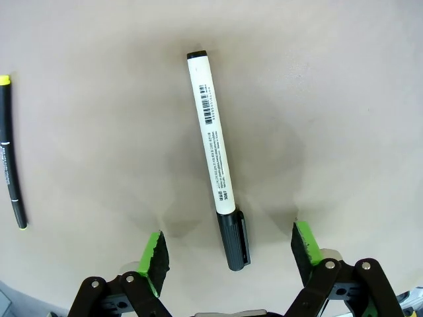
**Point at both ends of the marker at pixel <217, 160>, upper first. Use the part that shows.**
<195, 51> and <239, 270>

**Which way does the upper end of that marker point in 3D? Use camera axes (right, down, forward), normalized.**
[-0.19, -0.92, -0.33]

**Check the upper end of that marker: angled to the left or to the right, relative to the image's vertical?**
to the left

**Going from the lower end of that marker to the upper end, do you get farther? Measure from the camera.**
no

